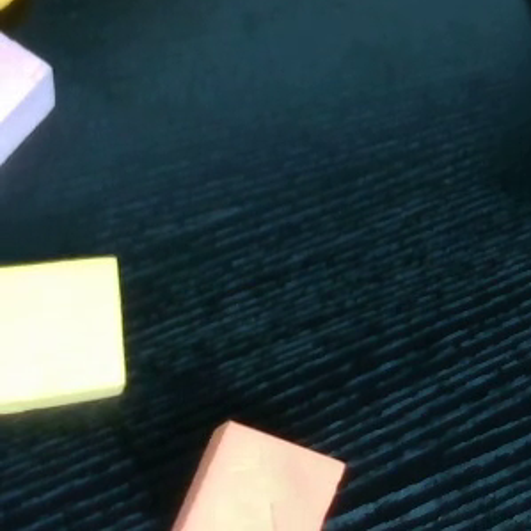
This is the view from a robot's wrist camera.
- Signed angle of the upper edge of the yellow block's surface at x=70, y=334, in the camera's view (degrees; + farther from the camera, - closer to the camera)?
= 5
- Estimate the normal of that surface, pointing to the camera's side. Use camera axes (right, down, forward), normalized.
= [0.11, -0.13, -0.99]
